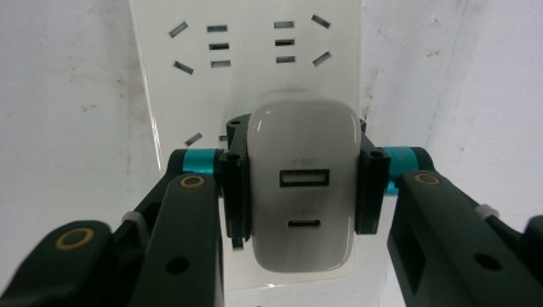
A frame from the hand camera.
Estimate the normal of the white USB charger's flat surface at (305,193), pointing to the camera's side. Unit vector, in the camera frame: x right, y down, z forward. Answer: [0.05, 0.24, -0.97]
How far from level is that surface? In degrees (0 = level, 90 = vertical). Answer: 2 deg
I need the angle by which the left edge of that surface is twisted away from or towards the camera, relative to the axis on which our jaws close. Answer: towards the camera by 2 deg
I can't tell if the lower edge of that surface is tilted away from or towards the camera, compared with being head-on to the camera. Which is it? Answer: away from the camera
